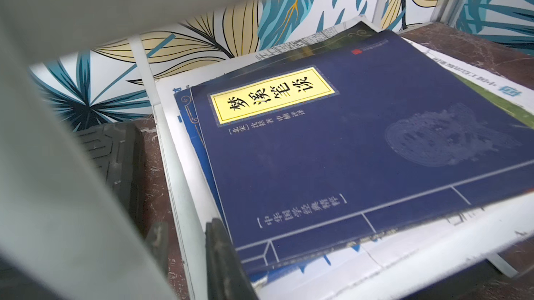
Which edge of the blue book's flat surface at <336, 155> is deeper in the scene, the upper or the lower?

The upper edge

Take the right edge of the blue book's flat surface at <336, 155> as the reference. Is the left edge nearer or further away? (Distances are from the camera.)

Nearer

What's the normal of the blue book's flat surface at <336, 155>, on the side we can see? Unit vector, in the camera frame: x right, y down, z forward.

[0.08, -0.61, -0.79]

